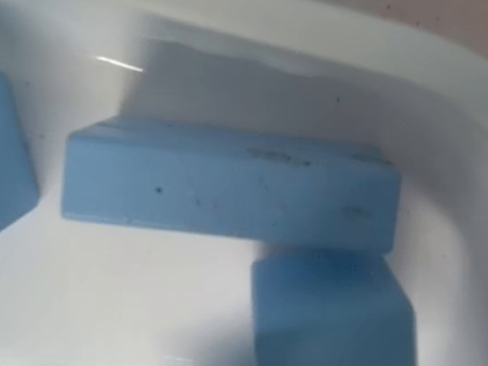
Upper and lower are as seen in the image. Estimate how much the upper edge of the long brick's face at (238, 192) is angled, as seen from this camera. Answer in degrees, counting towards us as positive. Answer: 12
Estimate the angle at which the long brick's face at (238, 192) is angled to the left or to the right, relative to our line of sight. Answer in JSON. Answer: {"direction": "left", "degrees": 5}
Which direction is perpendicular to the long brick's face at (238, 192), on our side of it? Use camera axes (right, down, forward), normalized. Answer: (-0.08, 0.20, -0.98)
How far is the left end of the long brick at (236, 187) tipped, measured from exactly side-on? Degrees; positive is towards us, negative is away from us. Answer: -5
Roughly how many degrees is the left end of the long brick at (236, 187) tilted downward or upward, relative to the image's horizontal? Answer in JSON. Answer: {"direction": "up", "degrees": 10}
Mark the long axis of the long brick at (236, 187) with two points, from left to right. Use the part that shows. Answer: (64, 157) and (397, 216)
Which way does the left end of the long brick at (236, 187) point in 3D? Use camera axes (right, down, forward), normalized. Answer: (-0.98, -0.17, 0.07)
